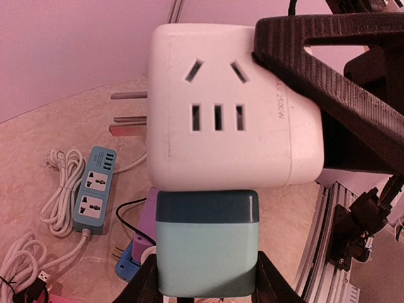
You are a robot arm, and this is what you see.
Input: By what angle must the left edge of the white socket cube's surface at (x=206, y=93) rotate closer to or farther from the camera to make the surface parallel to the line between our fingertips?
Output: Turn it 3 degrees farther from the camera
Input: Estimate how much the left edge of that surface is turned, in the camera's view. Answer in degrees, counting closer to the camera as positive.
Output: 3
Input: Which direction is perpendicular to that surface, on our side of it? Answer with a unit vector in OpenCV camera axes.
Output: [0.04, -0.02, -1.00]
